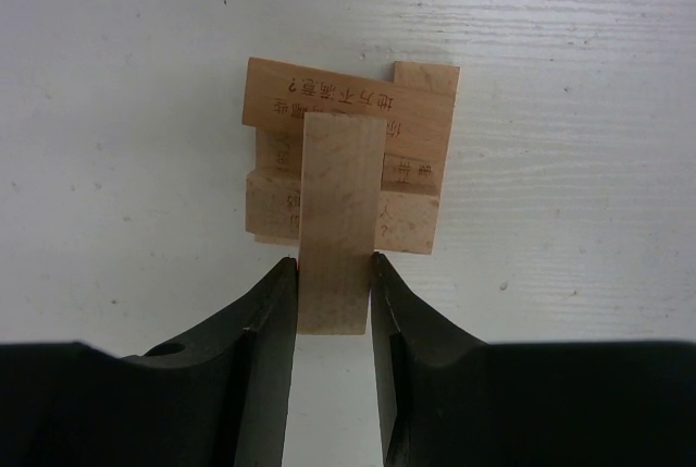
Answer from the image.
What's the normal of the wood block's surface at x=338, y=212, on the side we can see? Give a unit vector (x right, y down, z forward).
x=0.05, y=0.32, z=-0.95
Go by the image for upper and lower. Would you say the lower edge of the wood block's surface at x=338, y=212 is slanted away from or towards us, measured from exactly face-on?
away
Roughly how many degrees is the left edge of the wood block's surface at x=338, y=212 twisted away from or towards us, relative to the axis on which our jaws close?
4 deg towards
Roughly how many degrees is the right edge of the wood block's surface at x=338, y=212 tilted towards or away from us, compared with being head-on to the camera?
2 deg away
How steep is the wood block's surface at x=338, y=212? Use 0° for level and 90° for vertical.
9 deg
